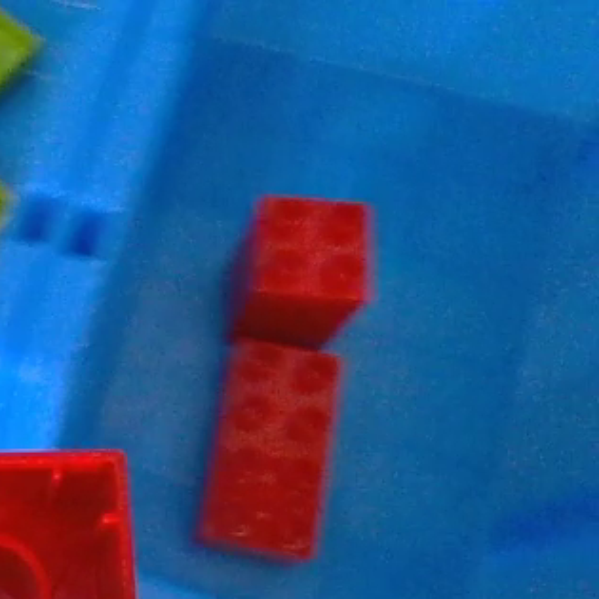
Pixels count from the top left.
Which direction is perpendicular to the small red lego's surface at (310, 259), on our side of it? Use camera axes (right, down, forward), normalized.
(0.24, -0.37, -0.90)

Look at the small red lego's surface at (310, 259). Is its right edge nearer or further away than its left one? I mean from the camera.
further away

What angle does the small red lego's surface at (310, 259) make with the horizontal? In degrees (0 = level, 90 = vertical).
4 degrees

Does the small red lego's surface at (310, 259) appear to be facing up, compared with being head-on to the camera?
yes

